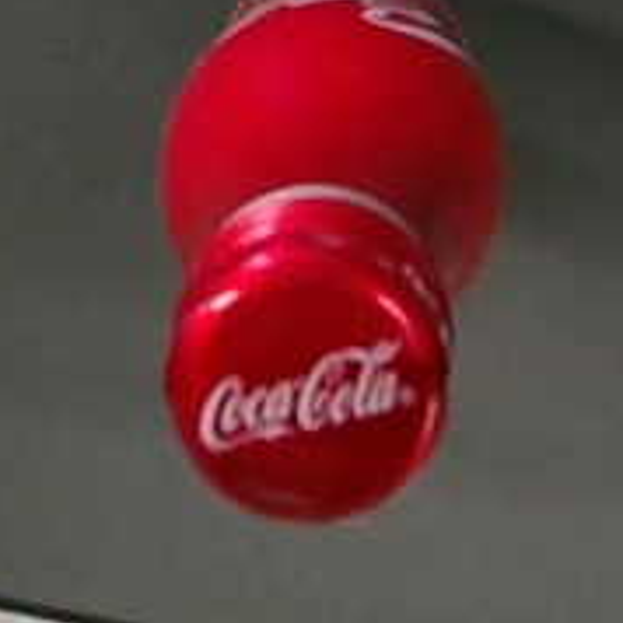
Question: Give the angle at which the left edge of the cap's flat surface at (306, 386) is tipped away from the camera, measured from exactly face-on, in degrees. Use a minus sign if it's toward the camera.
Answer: 2

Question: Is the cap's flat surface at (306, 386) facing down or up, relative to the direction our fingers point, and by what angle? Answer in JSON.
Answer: {"direction": "up", "degrees": 5}

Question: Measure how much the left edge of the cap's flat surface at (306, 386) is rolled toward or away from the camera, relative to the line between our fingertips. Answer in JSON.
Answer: {"direction": "toward", "degrees": 1}

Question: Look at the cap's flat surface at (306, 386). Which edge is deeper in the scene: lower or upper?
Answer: lower

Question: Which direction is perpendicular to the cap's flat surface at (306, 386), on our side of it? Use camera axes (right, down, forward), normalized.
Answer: x=-0.03, y=0.38, z=-0.93

